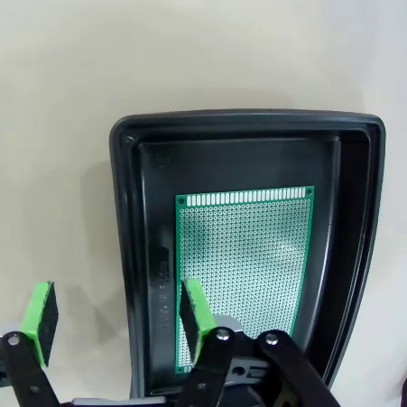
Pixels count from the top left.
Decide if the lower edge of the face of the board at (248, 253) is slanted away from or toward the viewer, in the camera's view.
Away from the viewer.
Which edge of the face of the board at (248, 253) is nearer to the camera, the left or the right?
The left edge.
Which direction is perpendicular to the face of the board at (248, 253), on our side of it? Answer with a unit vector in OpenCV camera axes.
(0.25, 0.28, -0.93)
